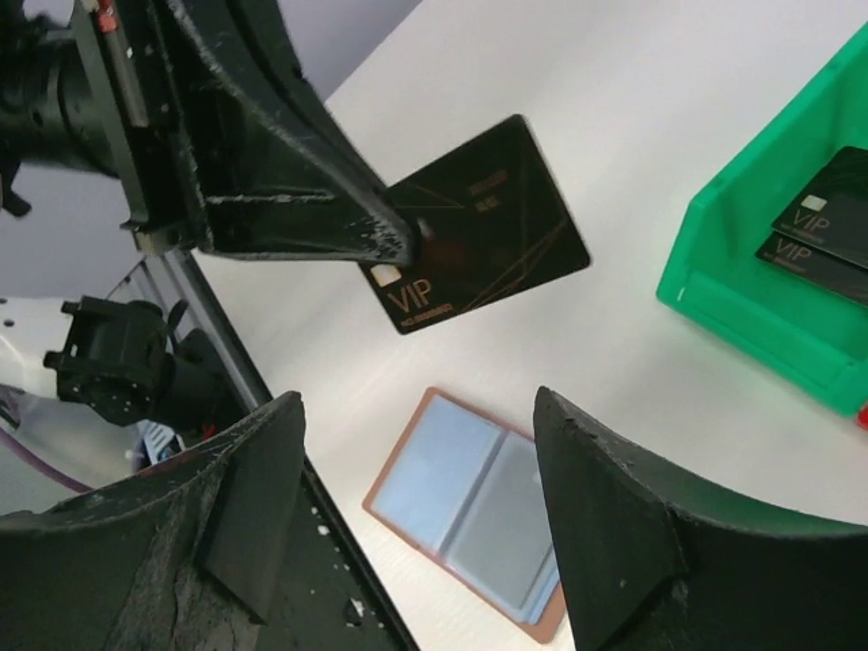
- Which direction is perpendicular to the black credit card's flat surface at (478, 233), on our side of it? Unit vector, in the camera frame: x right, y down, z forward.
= (-0.40, 0.45, -0.80)
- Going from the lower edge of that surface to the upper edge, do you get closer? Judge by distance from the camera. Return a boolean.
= true
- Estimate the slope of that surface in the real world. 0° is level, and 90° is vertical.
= 53°
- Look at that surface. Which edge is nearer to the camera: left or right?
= right
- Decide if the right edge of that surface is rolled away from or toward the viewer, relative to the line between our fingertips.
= toward
